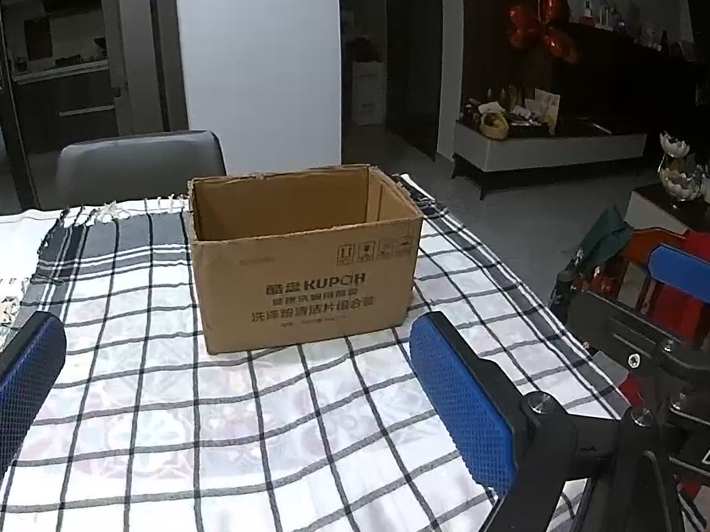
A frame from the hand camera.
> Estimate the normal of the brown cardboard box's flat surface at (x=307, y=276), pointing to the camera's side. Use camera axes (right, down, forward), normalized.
[0.32, 0.58, -0.75]
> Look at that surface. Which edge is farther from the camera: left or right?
right
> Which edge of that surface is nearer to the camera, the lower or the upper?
upper
